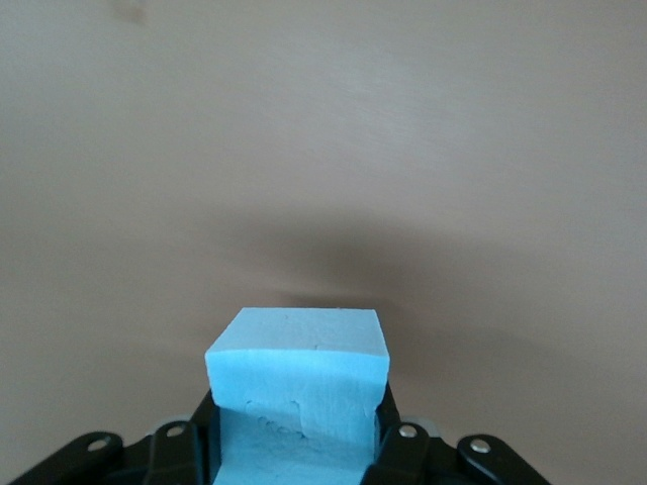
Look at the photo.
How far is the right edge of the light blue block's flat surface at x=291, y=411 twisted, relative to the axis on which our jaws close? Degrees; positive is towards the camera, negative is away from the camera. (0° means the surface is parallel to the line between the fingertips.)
3
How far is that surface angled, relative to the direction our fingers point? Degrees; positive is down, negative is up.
8
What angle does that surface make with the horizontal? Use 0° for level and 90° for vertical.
4°
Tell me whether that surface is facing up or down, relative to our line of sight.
Down
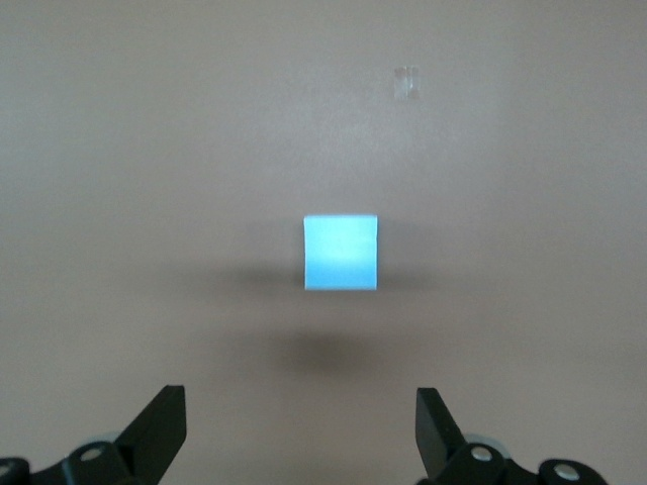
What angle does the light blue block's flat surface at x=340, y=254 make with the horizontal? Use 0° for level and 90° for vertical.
1°
